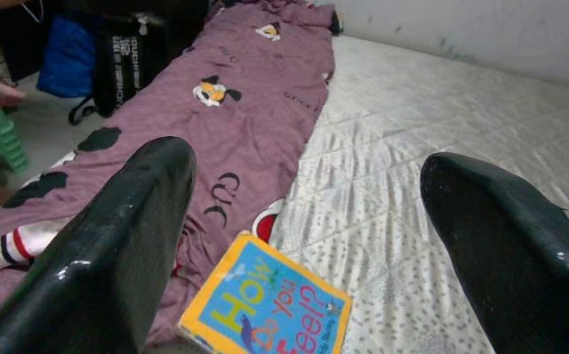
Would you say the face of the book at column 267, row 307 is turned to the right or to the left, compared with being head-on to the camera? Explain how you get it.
Normal (right, down, forward): (0.40, -0.67, -0.62)
Result: to the right
